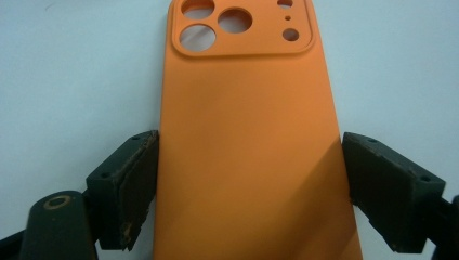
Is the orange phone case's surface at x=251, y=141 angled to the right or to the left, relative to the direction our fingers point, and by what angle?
2° to the right
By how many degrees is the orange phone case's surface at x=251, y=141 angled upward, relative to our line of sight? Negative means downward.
15
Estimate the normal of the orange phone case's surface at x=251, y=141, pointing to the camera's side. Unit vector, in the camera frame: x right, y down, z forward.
(0.03, -0.31, -0.95)
